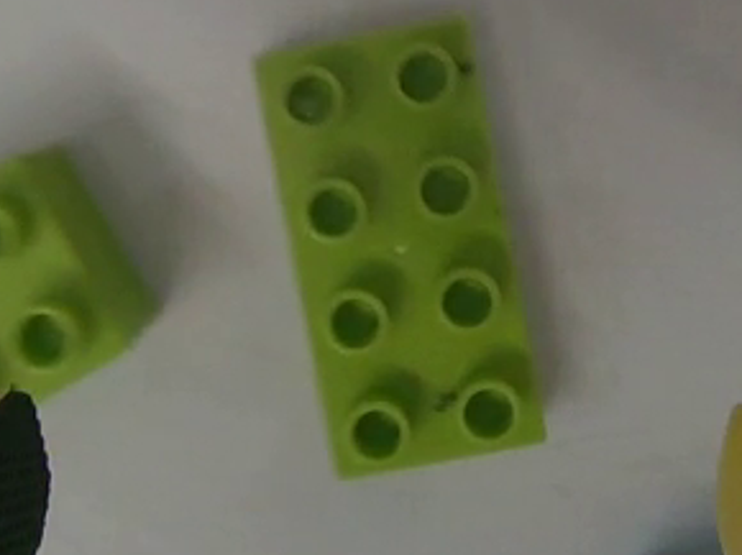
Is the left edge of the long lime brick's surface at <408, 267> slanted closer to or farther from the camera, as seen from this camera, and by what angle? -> Closer by 3°.
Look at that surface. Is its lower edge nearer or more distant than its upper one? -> More distant.
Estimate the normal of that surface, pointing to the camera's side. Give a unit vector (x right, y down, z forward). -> (0.01, 0.21, -0.98)
